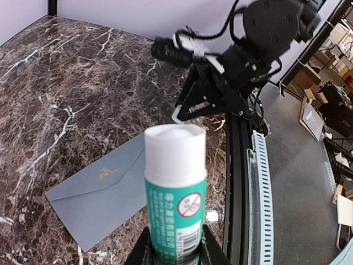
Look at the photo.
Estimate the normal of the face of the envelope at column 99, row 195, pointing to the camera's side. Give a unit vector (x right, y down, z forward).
(0.33, -0.55, -0.77)
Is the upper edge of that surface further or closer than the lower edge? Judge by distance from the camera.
further
